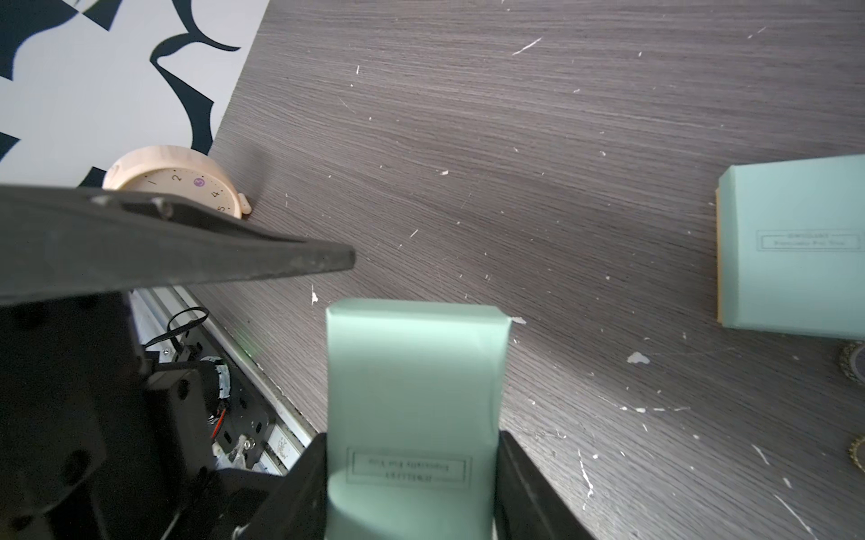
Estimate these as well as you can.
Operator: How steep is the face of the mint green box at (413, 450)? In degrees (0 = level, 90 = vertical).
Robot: 27 degrees
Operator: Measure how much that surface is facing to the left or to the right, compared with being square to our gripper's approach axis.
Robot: to the left by 4 degrees
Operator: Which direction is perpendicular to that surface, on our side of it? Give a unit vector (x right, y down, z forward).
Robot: x=-0.03, y=0.03, z=-1.00
